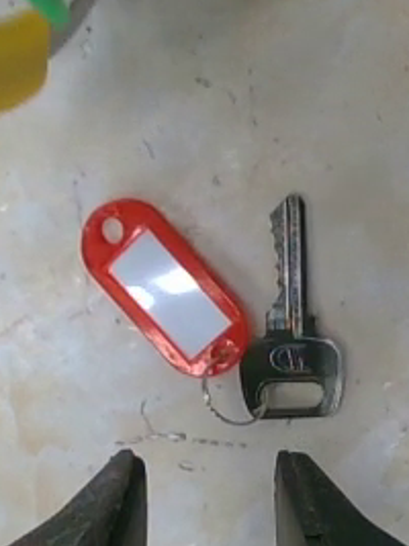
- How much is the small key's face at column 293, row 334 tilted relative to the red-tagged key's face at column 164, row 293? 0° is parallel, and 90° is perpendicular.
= 3°
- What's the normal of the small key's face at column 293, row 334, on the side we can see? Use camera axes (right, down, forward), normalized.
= [-0.08, 0.02, -1.00]
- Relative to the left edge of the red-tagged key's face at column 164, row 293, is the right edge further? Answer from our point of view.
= no
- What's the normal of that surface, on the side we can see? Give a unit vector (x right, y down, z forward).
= [-0.11, 0.06, -0.99]
